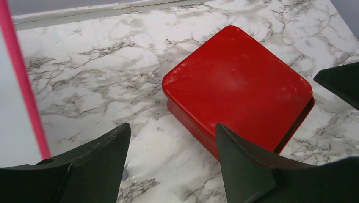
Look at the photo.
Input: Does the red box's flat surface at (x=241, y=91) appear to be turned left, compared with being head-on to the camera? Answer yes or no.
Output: No
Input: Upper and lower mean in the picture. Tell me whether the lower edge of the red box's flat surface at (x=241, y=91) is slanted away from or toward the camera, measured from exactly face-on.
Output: Toward
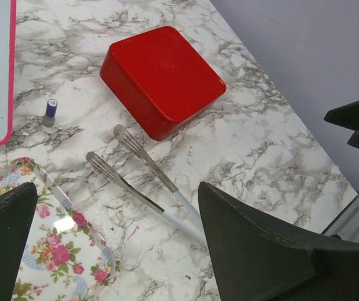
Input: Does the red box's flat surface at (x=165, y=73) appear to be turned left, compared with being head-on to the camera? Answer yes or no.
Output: No
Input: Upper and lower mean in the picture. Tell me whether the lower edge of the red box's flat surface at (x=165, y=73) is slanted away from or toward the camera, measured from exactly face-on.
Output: Toward
